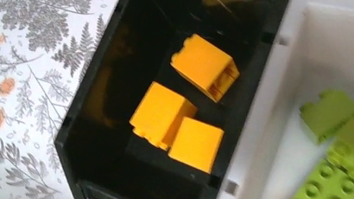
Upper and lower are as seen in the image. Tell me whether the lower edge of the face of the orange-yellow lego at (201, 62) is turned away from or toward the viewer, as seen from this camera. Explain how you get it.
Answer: Normal (right, down, forward): (-0.37, -0.29, -0.88)
Result: toward
